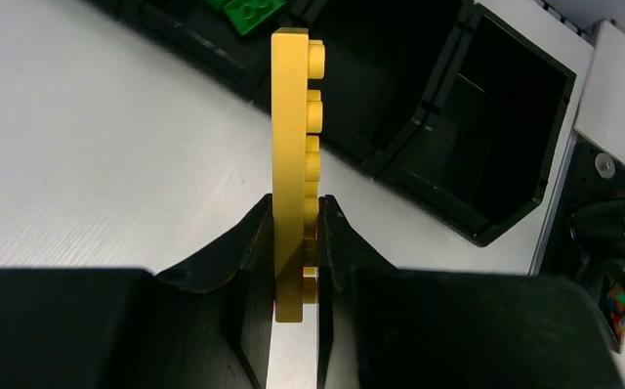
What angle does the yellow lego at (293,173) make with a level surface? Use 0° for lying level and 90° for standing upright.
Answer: 32 deg.
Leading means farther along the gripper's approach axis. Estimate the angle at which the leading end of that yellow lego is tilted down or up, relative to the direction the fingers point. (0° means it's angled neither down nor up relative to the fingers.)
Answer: Up by 59 deg.
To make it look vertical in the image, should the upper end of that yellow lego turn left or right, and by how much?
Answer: 0 deg.
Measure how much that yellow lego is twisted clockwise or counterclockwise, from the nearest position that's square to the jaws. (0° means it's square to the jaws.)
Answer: Clockwise by 1 deg.
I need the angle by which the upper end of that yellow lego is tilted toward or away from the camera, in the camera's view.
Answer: Toward by 25 deg.
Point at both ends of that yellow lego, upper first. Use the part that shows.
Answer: (294,29) and (293,322)
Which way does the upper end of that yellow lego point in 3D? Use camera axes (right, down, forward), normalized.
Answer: (0.02, -0.91, -0.41)
